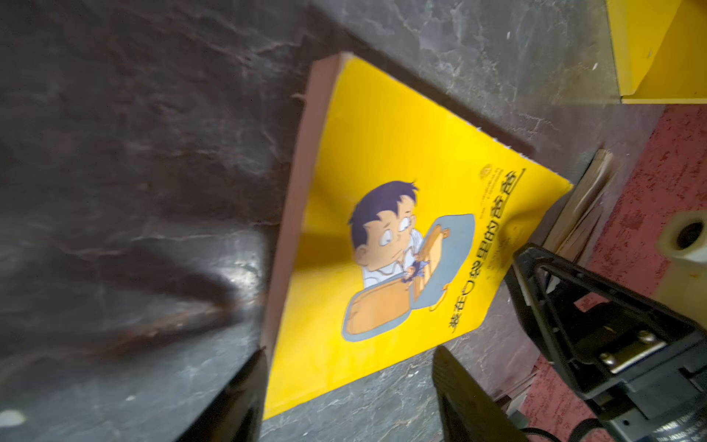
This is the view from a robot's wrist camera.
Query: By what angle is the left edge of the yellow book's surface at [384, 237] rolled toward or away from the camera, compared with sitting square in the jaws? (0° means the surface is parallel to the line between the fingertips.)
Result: toward by 31 deg
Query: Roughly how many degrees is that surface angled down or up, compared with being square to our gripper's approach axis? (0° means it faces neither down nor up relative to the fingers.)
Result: 0 deg
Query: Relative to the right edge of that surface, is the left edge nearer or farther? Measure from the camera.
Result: nearer
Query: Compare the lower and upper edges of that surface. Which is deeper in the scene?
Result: lower
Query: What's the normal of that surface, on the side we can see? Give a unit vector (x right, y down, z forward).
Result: (0.54, 0.39, -0.75)
